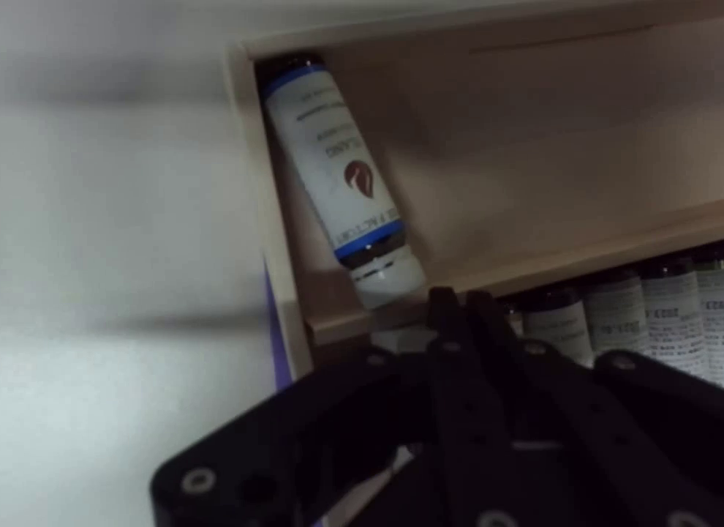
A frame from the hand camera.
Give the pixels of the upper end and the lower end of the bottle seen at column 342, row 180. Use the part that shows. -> column 283, row 51 and column 395, row 299
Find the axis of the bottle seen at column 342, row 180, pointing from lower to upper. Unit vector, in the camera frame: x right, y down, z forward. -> x=-0.41, y=-0.91, z=-0.11
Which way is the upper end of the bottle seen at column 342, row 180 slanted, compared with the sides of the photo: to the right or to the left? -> To the left
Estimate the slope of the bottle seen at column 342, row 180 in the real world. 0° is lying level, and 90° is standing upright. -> 2 deg
